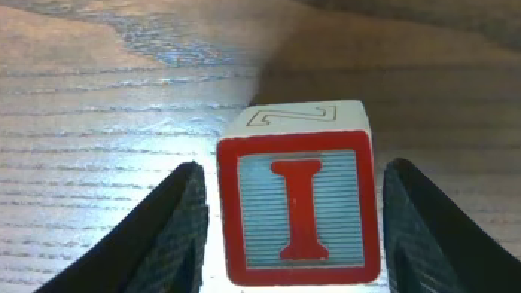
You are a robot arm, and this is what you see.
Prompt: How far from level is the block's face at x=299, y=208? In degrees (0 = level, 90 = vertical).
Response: 3 degrees

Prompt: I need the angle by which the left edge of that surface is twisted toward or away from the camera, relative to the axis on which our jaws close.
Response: away by 4 degrees

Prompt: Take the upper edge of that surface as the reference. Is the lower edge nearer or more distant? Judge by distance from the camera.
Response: more distant

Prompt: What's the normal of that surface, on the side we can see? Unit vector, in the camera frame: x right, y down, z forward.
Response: (-0.13, 0.21, -0.97)

